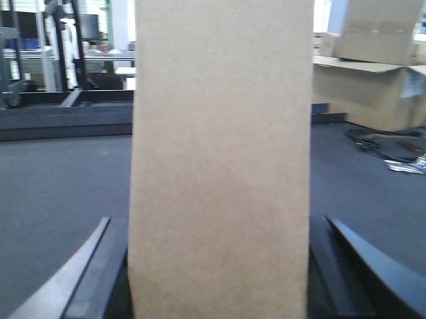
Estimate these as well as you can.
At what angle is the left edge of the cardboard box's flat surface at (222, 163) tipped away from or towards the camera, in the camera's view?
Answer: towards the camera by 3°
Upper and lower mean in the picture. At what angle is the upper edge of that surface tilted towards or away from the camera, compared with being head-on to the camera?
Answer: towards the camera by 4°
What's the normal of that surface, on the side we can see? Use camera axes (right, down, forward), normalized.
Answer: x=0.03, y=0.05, z=-1.00
